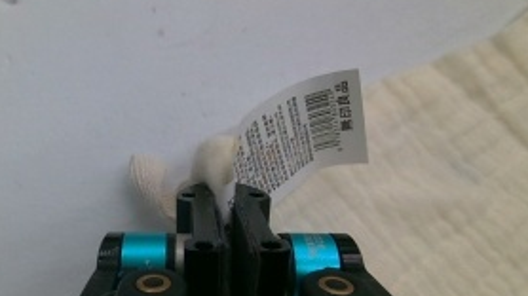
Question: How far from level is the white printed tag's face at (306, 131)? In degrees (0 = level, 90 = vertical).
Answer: 26 degrees

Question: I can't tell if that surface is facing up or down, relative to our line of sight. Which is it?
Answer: Up

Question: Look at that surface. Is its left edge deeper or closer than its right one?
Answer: Closer

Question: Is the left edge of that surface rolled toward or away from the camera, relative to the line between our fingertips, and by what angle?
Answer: 6 degrees toward the camera

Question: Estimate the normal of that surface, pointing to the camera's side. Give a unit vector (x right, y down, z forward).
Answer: x=0.31, y=-0.11, z=-0.94

